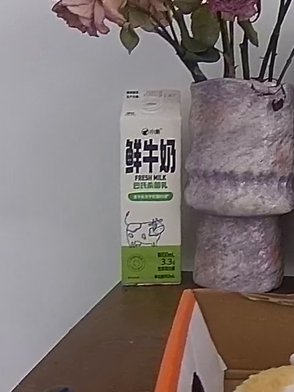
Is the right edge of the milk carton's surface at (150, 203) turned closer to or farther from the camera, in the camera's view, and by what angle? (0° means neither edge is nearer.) 2° closer
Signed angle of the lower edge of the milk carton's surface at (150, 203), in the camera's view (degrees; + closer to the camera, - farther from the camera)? -7
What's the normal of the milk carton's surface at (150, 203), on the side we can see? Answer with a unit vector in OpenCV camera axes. [-0.03, 0.11, -0.99]
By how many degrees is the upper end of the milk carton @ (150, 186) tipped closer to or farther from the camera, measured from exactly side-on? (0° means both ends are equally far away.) 5° closer
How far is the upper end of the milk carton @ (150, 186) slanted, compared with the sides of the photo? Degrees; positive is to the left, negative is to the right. 0
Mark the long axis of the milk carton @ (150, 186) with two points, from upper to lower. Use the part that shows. (152, 89) and (151, 284)
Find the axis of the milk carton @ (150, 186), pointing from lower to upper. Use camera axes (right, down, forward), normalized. [0.00, -0.99, -0.10]
